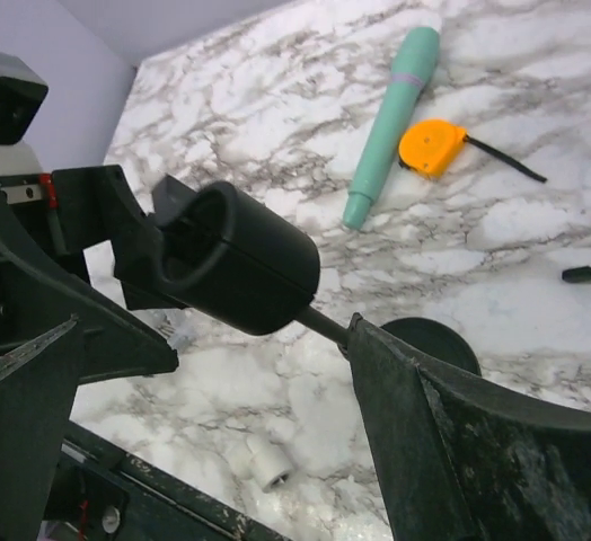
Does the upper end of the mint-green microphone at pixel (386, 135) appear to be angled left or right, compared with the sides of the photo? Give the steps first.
Ends: upper (428, 27); lower (350, 228)
Result: right
